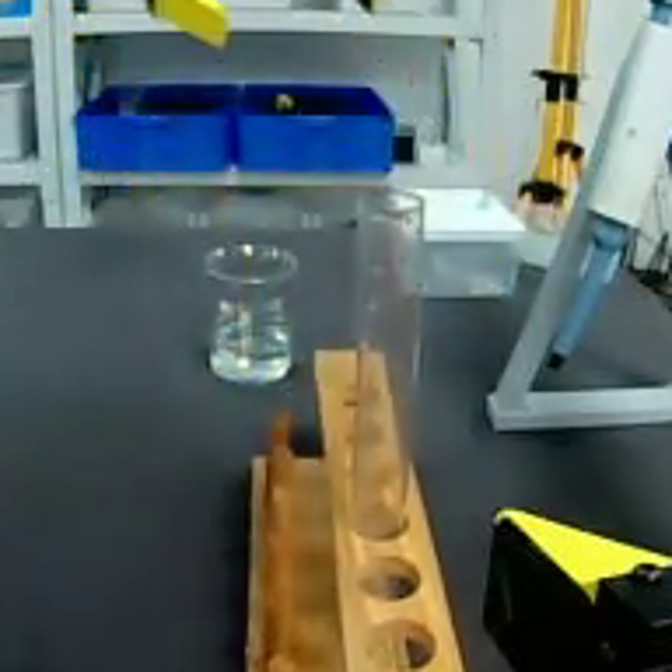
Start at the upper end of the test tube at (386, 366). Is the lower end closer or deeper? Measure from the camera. deeper
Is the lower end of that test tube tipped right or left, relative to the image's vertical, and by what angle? 2 degrees left
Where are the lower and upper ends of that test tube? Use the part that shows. (377, 537) and (389, 193)
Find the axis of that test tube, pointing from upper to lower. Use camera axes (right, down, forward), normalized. [0.01, 0.88, 0.47]
